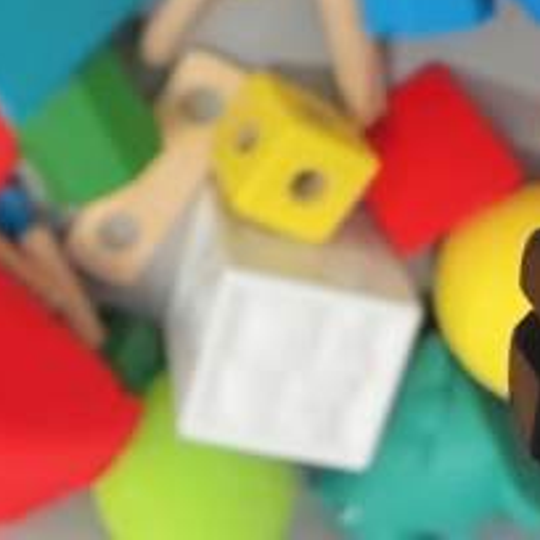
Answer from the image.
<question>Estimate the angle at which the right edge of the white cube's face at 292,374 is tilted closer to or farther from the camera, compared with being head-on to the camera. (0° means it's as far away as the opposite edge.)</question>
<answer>6 degrees farther from the camera</answer>
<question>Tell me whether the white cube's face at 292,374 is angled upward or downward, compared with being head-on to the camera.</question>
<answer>downward</answer>
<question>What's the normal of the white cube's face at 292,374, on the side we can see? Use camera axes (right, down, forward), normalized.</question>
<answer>[0.08, 0.53, -0.84]</answer>
